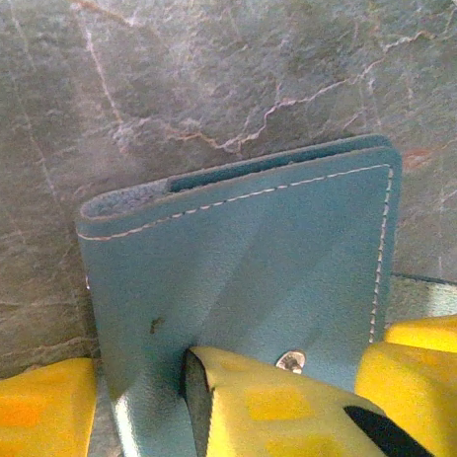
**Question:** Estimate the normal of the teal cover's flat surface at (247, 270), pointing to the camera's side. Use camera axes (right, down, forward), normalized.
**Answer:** (0.51, 0.34, -0.79)

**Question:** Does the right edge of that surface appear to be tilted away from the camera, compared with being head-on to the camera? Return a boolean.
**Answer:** true

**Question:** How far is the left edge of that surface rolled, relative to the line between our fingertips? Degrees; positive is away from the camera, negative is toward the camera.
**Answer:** -19

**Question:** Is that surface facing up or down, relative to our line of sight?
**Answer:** down

